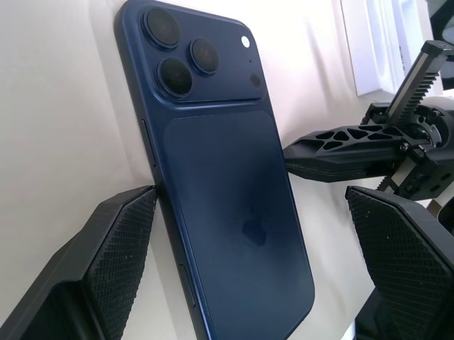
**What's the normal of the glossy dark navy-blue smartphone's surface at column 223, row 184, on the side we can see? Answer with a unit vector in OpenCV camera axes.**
x=0.68, y=-0.10, z=-0.73

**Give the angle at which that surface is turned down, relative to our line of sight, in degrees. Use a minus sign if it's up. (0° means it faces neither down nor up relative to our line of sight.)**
-5

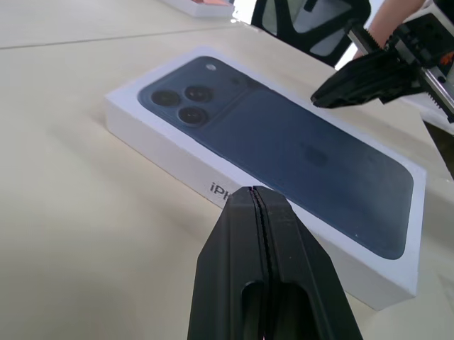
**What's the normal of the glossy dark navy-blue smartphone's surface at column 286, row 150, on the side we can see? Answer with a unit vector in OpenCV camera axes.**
x=0.28, y=-0.67, z=-0.69

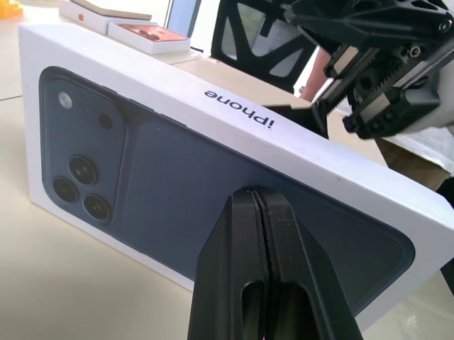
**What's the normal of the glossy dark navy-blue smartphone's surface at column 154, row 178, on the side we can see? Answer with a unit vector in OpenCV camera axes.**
x=-0.27, y=0.41, z=-0.87

